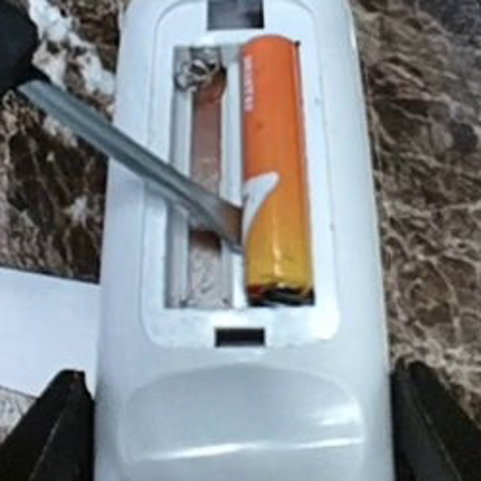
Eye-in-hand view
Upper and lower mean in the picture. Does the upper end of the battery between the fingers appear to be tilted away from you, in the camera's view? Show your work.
Ends: upper (265, 35); lower (284, 305)
Axis, lower to upper (right, down, forward): (-0.04, -0.95, 0.32)
Result: Yep.
